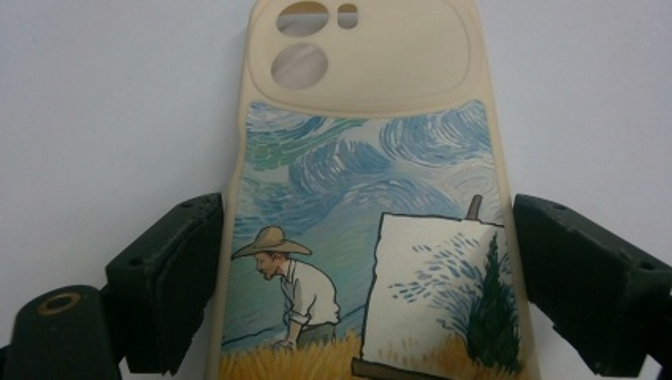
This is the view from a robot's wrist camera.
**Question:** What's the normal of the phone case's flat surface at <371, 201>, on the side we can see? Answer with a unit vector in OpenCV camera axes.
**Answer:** (-0.02, -0.34, -0.94)

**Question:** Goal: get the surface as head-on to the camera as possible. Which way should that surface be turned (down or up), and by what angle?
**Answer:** Turn it down by 18 deg

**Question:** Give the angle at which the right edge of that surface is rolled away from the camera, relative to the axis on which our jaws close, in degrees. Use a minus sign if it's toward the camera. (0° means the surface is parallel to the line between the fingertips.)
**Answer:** -1

